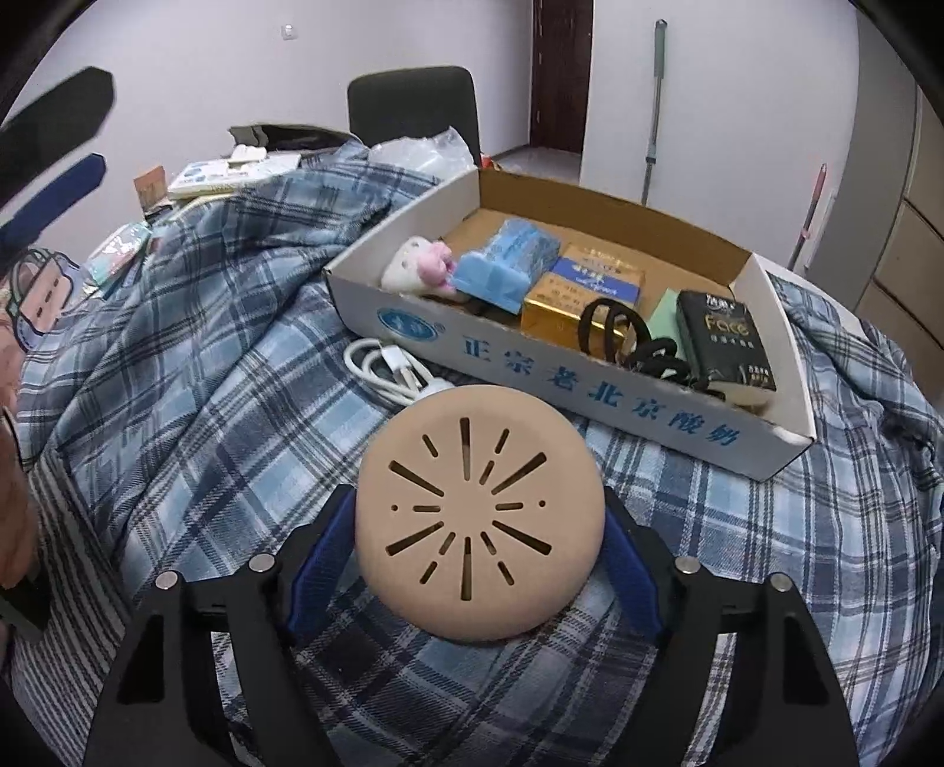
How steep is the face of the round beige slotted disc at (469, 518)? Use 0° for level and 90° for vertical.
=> 13°.
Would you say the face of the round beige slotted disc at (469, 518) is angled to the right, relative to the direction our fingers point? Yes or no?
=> No.
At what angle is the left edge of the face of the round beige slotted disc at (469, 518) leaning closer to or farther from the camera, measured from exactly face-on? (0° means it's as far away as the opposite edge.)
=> 6° farther.
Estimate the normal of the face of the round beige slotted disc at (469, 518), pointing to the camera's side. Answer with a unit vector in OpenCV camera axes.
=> [-0.10, -0.48, -0.87]
